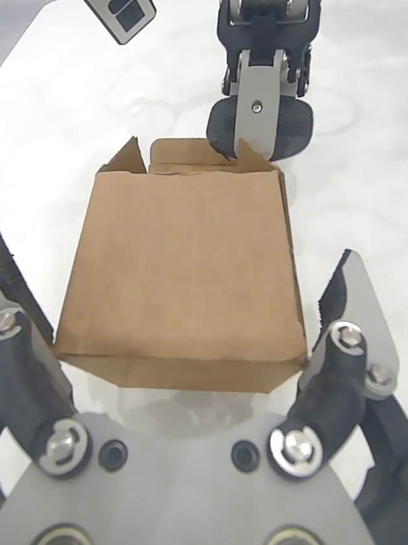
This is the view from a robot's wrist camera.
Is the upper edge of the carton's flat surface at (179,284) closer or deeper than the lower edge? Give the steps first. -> Normal (right, down, forward): [0.00, -0.40, -0.91]
Result: deeper
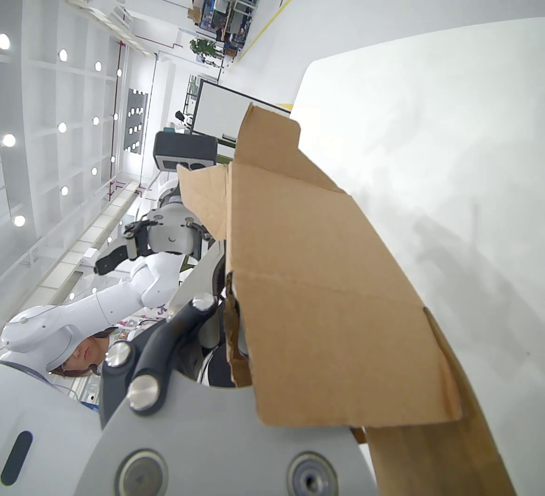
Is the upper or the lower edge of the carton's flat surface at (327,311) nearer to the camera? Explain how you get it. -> Normal (right, down, forward): [0.39, -0.61, -0.69]
Result: lower
